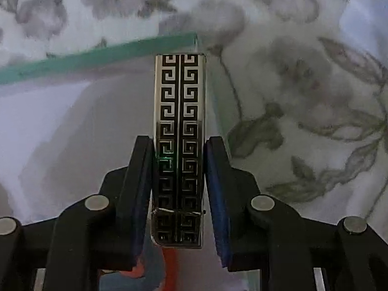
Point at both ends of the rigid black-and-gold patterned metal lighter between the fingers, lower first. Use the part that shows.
(x=175, y=248) and (x=182, y=52)
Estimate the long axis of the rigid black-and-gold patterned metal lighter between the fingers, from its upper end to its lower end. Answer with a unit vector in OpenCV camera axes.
(-0.03, 1.00, -0.05)
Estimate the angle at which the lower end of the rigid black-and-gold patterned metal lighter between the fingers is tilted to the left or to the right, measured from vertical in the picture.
2 degrees to the left
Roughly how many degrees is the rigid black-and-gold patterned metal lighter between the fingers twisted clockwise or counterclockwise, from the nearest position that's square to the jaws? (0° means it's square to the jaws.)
3 degrees clockwise
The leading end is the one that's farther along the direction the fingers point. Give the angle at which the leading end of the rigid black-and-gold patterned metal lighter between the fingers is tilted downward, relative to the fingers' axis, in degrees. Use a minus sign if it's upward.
-57
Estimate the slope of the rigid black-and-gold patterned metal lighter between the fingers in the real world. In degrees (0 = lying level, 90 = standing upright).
13 degrees
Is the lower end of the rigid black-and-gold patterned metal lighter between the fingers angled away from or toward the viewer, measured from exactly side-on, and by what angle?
2 degrees toward the viewer
